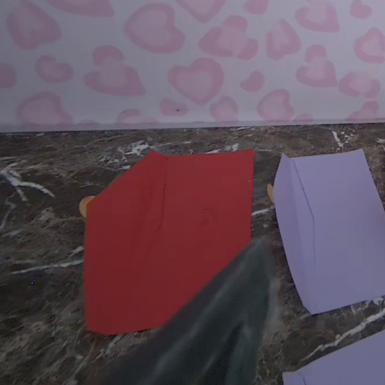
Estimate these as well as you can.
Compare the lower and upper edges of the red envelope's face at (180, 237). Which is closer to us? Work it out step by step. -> Normal (right, down, forward): (-0.06, -0.72, -0.69)
Result: lower
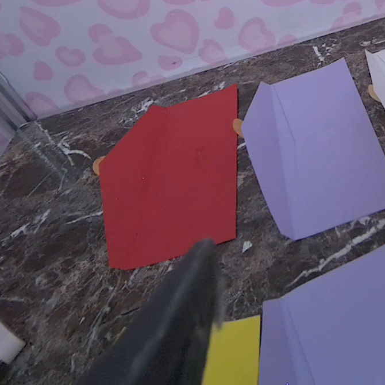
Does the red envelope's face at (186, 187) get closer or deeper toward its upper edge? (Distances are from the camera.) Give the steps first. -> Normal (right, down, forward): (-0.41, -0.56, -0.72)
Result: deeper
